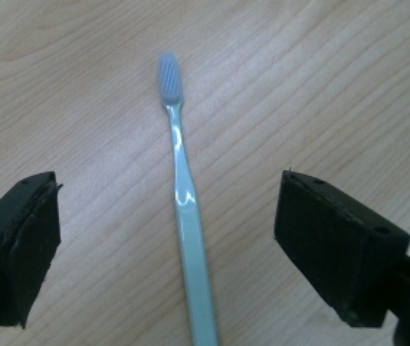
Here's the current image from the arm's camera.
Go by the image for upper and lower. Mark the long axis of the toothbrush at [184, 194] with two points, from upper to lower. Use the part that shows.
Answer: [165, 53] and [205, 345]
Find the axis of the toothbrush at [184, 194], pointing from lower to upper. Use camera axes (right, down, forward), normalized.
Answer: (-0.14, -0.99, 0.08)
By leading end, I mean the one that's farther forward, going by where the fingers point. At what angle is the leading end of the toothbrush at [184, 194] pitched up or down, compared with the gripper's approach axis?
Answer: 66° up.
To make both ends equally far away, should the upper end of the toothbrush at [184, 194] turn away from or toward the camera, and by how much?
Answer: Turn it 2° toward the camera.
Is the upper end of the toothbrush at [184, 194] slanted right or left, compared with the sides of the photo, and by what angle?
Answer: 8° left.
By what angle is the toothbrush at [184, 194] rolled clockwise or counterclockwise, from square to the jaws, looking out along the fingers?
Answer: 7° counterclockwise.
